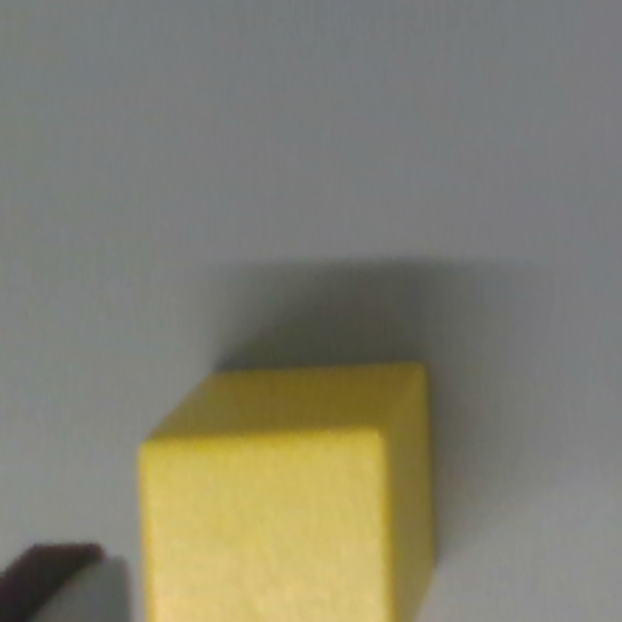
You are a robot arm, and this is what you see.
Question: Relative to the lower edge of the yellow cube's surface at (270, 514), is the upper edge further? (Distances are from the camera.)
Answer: no

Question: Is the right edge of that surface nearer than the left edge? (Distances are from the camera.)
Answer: yes

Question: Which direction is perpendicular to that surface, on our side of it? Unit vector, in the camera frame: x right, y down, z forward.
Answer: x=-0.16, y=0.21, z=-0.97

